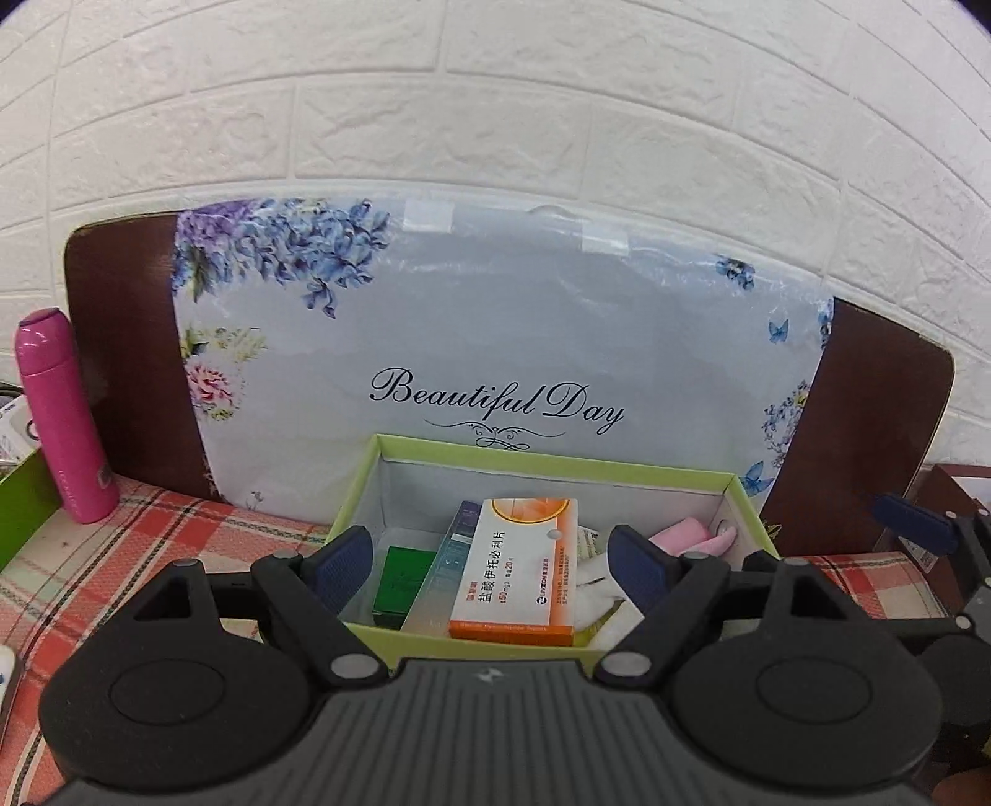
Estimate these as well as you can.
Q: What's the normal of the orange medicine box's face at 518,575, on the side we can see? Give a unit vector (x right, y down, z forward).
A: (0.01, -0.92, -0.39)
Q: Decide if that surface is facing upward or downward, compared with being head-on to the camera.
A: Up
